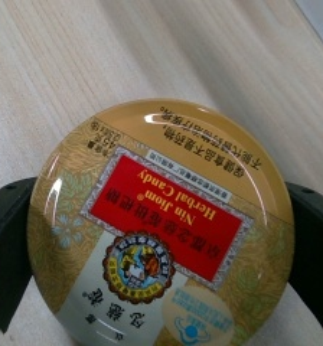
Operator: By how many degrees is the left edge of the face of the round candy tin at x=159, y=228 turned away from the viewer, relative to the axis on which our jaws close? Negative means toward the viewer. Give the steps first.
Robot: Normal (right, down, forward): (0.12, -0.12, -0.99)
Line between the fingertips: (0.99, 0.01, 0.13)
Result: 1
